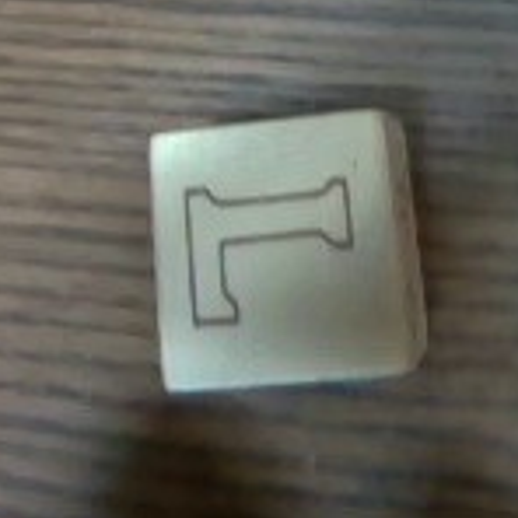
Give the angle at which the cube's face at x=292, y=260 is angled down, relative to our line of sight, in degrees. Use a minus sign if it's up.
2
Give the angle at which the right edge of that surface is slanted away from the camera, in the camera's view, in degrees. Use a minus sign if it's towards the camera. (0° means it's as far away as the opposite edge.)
-10
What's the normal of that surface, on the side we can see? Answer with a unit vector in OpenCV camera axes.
x=-0.21, y=0.02, z=-0.98
